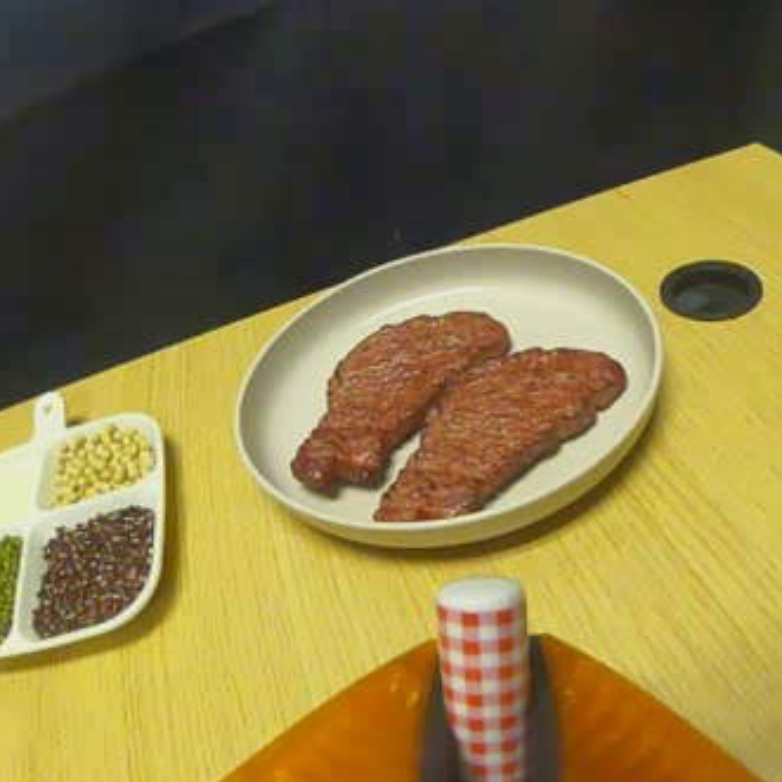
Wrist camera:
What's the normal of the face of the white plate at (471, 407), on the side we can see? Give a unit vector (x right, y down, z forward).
[-0.26, -0.71, -0.66]
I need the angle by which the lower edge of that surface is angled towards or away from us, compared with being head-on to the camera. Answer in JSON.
{"direction": "towards", "degrees": 45}
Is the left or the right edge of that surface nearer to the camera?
The right edge.
